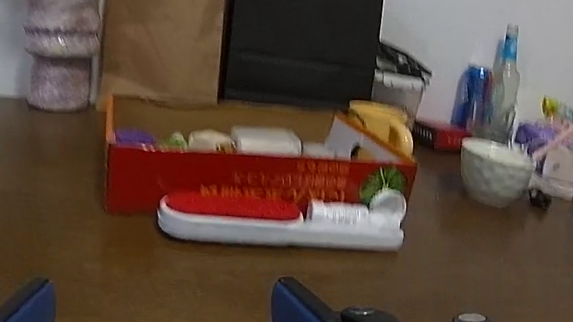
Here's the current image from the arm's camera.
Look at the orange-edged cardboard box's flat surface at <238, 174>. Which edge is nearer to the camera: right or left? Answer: left
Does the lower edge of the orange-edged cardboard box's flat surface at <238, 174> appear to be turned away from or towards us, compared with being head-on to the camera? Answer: away
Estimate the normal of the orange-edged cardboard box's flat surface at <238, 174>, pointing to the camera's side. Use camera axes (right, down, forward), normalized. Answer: x=0.31, y=0.36, z=-0.88
